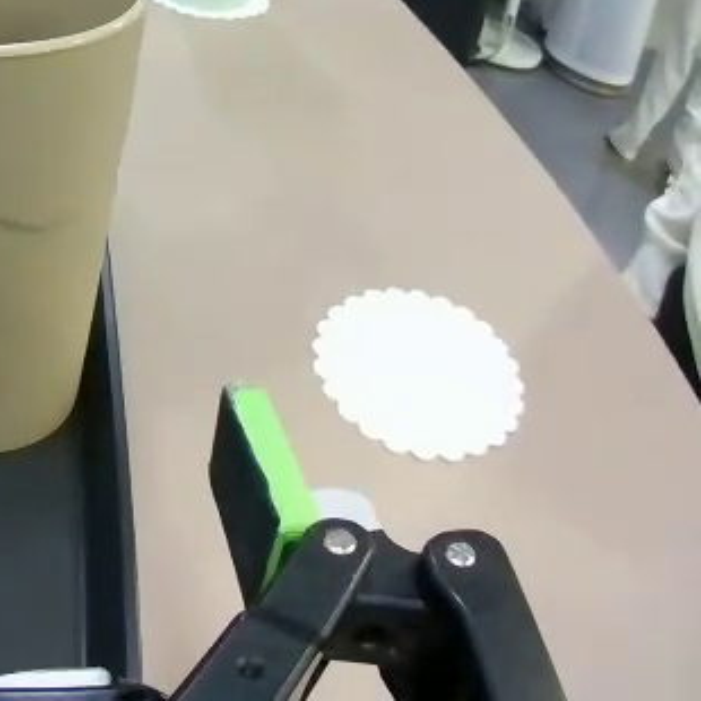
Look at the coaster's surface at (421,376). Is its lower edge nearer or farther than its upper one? Nearer.
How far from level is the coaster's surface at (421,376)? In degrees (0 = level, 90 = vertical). 0 degrees.
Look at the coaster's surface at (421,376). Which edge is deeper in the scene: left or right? The right edge.
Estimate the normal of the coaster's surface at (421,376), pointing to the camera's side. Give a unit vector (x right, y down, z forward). (0.27, -0.69, -0.67)
